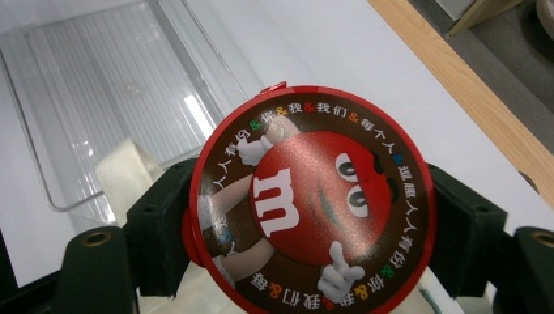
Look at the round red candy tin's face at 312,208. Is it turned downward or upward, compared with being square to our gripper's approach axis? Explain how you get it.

Normal (right, down, forward): [0.03, -0.21, -0.98]
Fingers: [-0.01, -0.30, 0.96]
Result: Up

